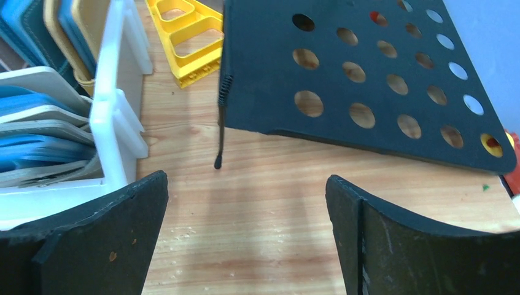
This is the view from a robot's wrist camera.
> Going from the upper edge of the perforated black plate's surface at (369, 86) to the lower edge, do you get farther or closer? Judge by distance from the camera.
Closer.
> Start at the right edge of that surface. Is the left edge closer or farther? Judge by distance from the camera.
Closer.
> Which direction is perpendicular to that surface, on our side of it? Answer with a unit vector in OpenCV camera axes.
[0.31, -0.42, -0.85]
